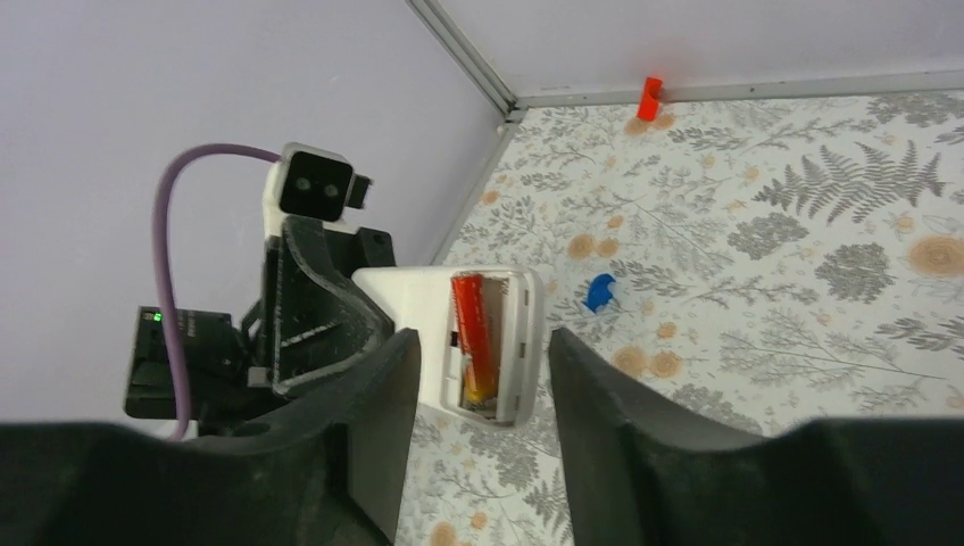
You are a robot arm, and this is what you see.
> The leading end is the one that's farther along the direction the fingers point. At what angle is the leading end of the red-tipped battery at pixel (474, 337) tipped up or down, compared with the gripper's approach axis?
Up by 32 degrees.
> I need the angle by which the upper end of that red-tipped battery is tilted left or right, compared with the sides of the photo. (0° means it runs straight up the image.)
Left by 9 degrees.
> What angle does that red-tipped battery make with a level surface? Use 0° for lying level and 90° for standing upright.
26 degrees.
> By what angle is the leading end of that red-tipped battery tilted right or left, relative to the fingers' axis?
Left by 11 degrees.
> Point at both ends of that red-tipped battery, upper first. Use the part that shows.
(464, 274) and (485, 401)
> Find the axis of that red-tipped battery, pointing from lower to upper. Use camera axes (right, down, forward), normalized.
(-0.16, -0.98, 0.14)
